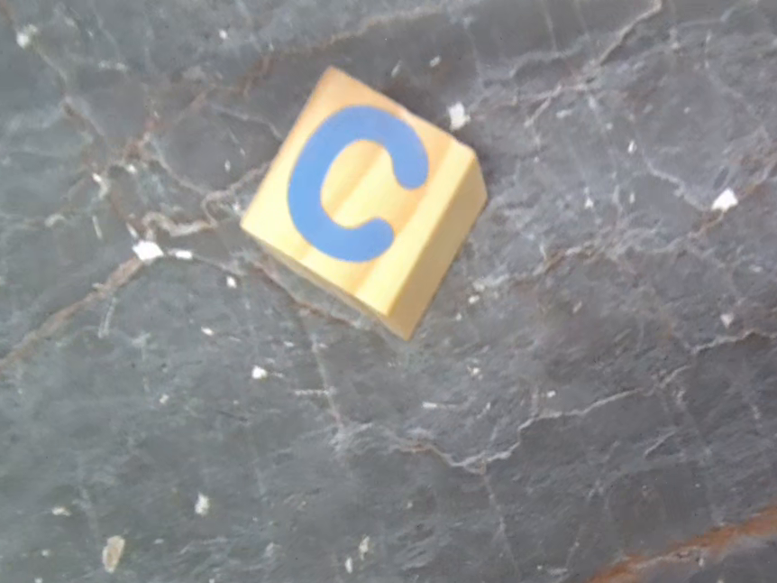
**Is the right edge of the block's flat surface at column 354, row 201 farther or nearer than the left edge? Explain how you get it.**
Normal (right, down, forward): (-0.30, -0.37, -0.88)
Result: Nearer

